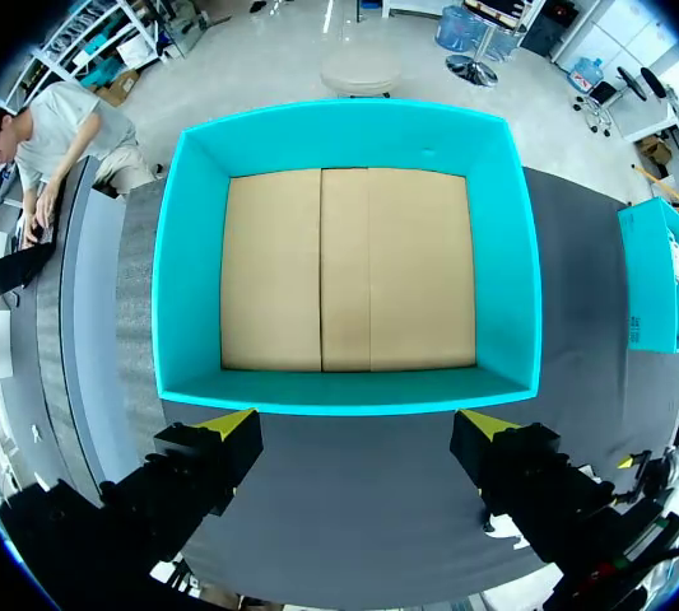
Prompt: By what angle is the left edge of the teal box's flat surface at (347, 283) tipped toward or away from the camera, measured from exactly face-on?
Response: 2 degrees away

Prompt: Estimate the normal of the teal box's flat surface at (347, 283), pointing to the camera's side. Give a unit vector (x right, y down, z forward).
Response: x=-0.06, y=-0.03, z=-1.00

